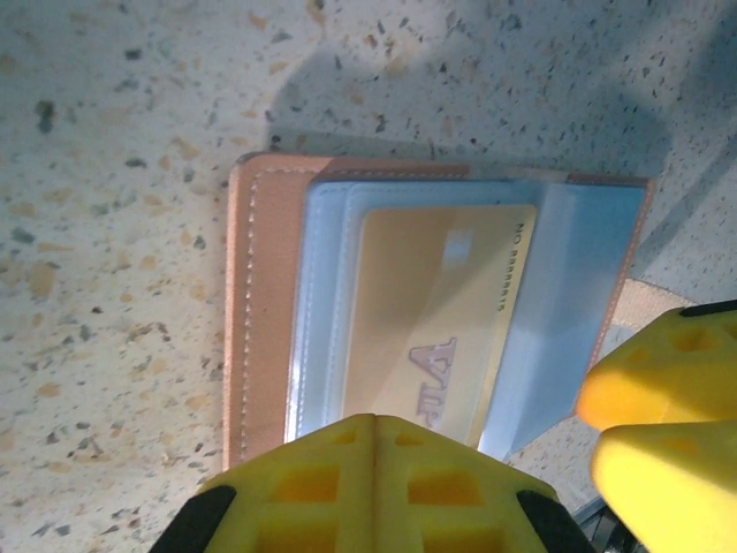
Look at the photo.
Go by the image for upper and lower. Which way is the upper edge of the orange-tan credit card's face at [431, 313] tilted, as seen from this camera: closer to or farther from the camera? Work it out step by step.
Normal (right, down, forward): [0.58, 0.32, -0.75]
Result: Closer.
